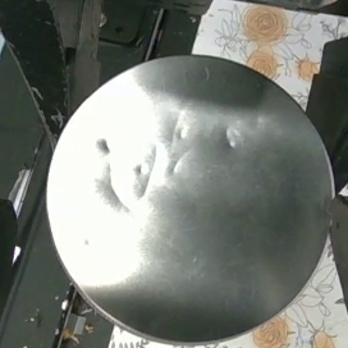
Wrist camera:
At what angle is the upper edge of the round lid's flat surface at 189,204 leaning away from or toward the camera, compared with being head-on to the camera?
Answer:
Away by 5°.
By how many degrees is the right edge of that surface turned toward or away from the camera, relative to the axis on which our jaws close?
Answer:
Away by 2°.
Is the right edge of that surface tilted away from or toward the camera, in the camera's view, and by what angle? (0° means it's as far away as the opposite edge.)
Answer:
Away by 3°.
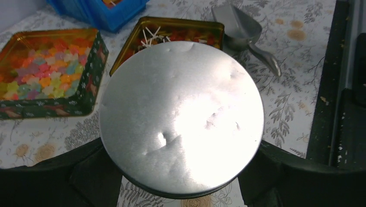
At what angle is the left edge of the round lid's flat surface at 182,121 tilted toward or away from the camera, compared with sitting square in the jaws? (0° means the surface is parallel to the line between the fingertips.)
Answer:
Toward by 1°.
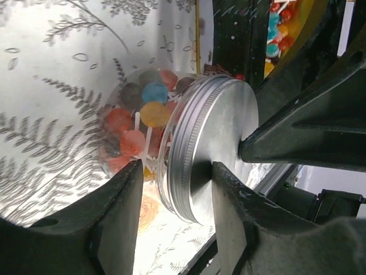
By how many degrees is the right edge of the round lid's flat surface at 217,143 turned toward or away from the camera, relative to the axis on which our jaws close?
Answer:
Away by 55°.
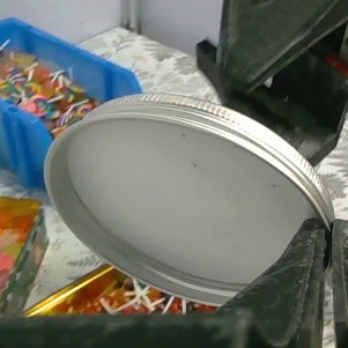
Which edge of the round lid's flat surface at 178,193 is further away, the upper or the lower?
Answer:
Lower.
